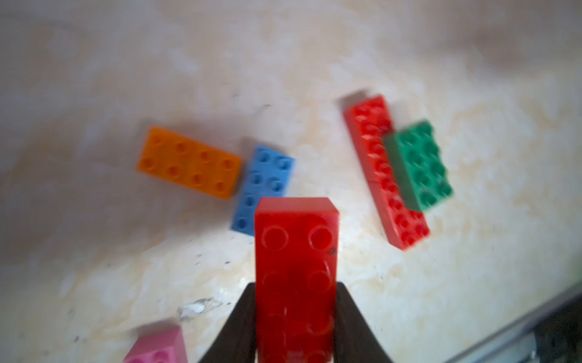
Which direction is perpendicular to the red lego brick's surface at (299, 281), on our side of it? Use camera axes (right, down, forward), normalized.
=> x=0.05, y=0.10, z=-0.99
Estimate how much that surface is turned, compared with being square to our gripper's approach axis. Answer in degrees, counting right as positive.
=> 4
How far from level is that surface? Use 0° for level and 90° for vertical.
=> 8 deg
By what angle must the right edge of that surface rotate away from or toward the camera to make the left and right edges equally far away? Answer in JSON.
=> {"turn": "toward", "degrees": 6}
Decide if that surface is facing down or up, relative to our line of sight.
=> down
